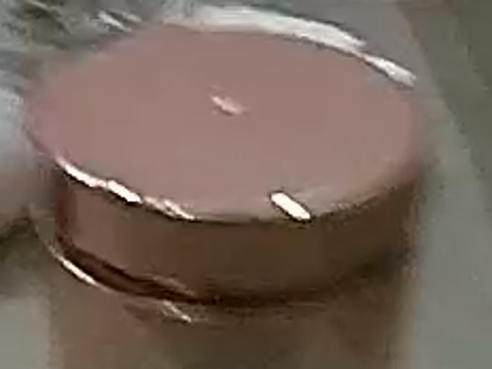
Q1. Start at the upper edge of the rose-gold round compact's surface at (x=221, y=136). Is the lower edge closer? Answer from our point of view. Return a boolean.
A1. true

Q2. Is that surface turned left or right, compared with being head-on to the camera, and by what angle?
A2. right by 1°

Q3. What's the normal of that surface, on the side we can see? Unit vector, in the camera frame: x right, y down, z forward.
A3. x=0.03, y=-0.82, z=-0.58

